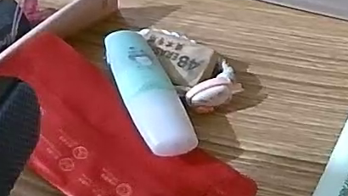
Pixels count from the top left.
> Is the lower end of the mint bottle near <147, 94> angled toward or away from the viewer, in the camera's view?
toward
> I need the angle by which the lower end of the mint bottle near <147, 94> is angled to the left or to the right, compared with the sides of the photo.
right by 28°
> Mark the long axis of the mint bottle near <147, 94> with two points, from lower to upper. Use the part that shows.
<182, 156> and <115, 31>
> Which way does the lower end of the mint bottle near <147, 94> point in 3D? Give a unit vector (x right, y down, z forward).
x=0.41, y=0.72, z=-0.56
